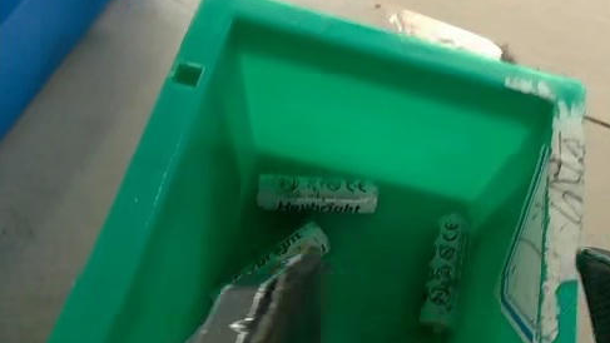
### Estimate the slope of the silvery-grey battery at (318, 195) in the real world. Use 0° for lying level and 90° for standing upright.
3°.

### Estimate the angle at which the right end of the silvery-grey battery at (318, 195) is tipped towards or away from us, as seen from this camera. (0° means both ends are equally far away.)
Towards by 2°.

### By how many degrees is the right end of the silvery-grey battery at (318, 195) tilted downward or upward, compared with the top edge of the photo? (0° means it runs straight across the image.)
Down by 3°.

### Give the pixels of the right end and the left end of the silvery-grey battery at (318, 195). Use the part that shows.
(377, 198) and (257, 192)

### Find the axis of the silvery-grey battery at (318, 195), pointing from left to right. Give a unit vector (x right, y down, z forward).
x=1.00, y=0.05, z=-0.06

